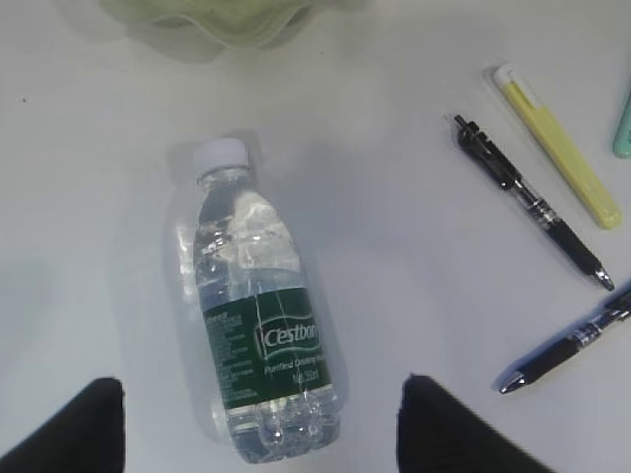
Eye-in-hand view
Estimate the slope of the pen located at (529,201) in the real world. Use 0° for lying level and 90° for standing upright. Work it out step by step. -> Ends: upper (452,119); lower (613,289)
Axis, lower to upper (right, down, forward): (-0.66, -0.75, 0.04)
Up: (0.18, -0.22, -0.96)
Result: 0°
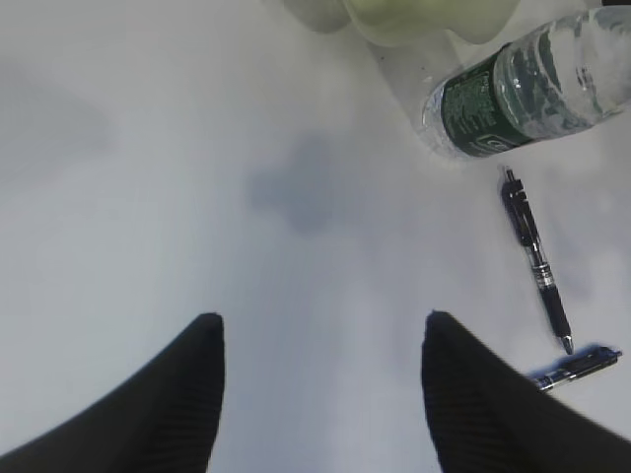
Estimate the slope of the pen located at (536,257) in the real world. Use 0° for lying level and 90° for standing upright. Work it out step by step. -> Ends: upper (504,168); lower (571,354)
Axis, lower to upper (right, down, forward): (-0.36, -0.93, -0.10)
Up: (0.33, -0.03, -0.94)
Result: 0°
